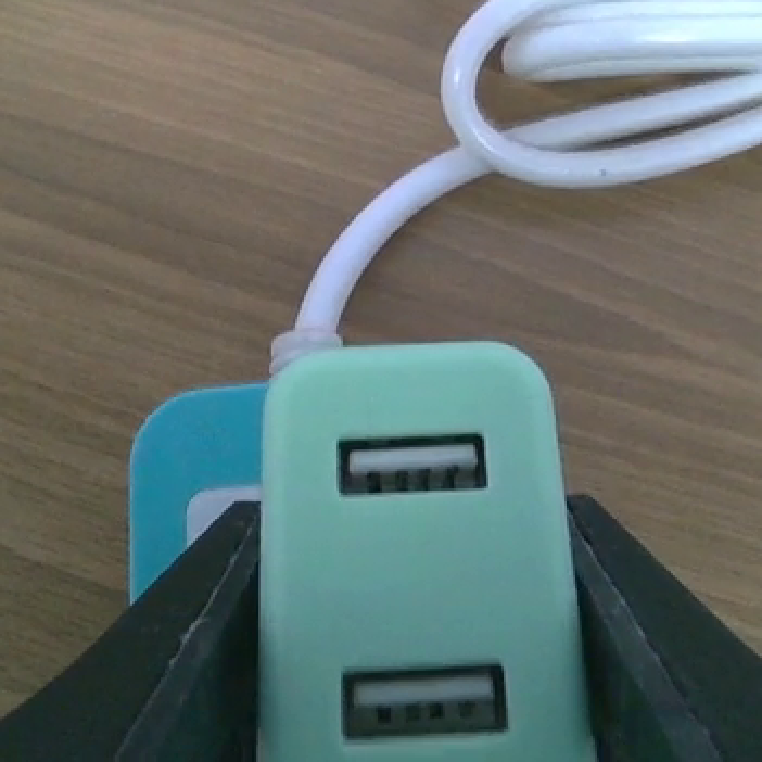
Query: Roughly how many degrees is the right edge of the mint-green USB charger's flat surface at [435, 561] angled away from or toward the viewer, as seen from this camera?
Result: 0 deg
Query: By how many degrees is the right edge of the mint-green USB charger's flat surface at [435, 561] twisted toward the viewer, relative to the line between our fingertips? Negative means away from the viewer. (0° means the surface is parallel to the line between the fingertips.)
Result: 1
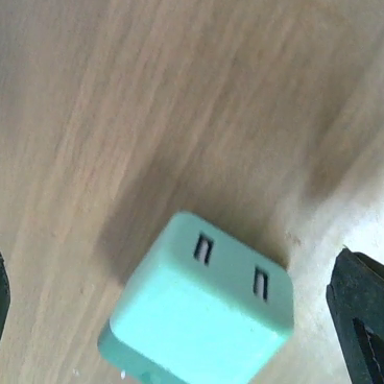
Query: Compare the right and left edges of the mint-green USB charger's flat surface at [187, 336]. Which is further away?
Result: left
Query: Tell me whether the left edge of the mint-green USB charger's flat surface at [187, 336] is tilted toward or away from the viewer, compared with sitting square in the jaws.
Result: away
